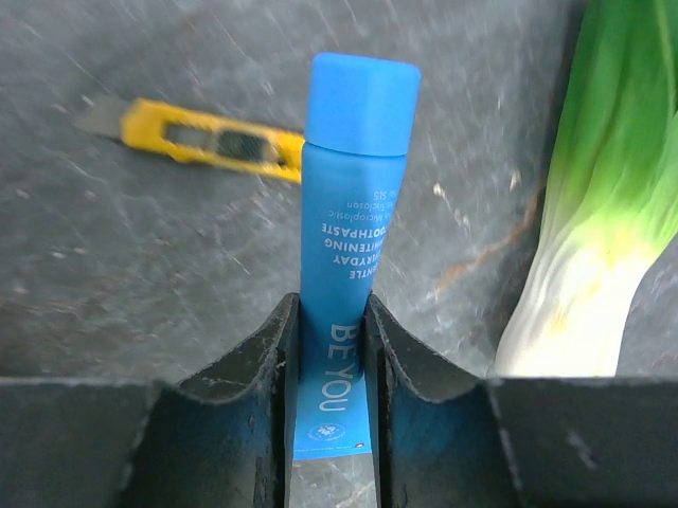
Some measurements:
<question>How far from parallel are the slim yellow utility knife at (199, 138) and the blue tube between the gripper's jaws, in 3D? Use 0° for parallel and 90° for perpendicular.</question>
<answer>82 degrees</answer>
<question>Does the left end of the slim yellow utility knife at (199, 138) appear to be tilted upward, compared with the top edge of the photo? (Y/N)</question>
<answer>Y</answer>
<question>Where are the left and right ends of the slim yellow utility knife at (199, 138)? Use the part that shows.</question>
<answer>(75, 109) and (304, 162)</answer>
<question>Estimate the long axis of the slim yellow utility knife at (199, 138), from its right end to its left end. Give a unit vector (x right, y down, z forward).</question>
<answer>x=-0.97, y=-0.20, z=-0.12</answer>
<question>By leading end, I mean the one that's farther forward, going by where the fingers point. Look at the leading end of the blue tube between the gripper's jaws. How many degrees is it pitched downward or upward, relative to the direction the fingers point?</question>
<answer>Upward by 69 degrees</answer>
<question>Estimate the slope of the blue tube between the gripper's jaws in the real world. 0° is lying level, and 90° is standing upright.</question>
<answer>21 degrees</answer>
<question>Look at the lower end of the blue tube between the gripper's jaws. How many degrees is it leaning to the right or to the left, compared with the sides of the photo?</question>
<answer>To the left by 6 degrees</answer>
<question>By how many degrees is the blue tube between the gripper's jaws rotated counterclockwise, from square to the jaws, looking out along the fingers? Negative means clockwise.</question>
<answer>-6</answer>
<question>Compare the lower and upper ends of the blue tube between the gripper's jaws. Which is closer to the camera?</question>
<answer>The upper end</answer>
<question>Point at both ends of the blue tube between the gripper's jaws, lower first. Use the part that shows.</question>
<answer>(321, 449) and (364, 57)</answer>
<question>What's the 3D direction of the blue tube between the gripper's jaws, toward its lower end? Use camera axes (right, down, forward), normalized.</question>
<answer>x=-0.09, y=0.87, z=0.49</answer>
